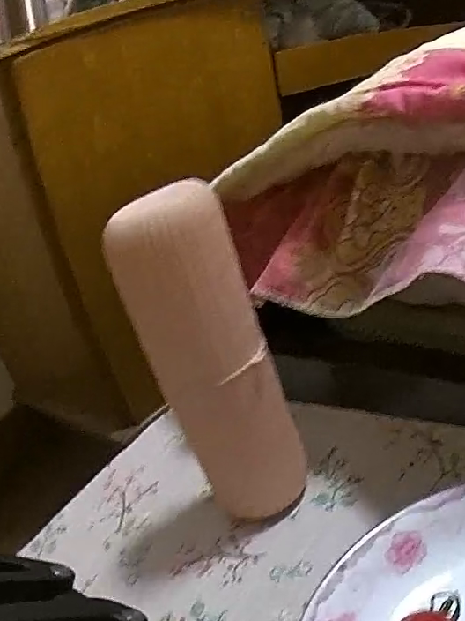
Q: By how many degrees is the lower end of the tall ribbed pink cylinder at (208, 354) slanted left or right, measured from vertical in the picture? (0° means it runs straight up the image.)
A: 22 degrees right
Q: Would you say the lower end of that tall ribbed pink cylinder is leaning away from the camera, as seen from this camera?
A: Yep
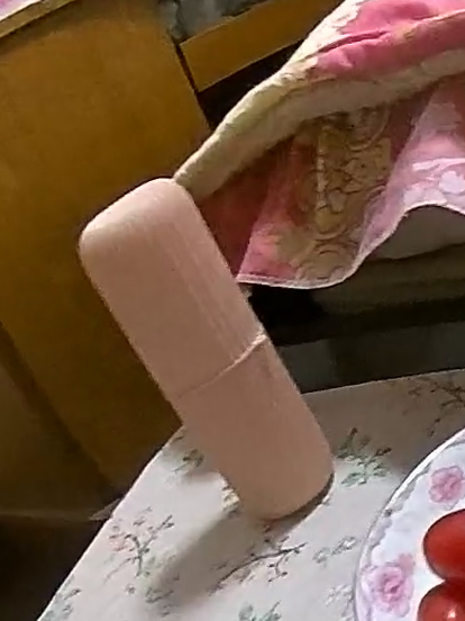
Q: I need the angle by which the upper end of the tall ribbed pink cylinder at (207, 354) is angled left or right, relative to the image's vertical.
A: 31 degrees left
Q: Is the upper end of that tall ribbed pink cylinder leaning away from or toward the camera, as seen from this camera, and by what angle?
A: 21 degrees toward
